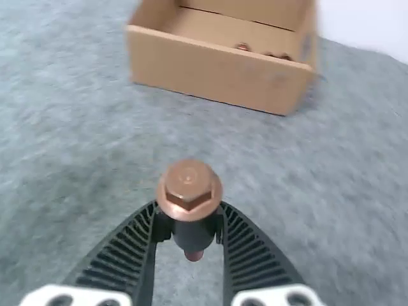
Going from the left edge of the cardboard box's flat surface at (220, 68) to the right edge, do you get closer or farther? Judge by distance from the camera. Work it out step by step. Normal (right, down, forward): (-0.23, 0.80, -0.56)
Result: closer
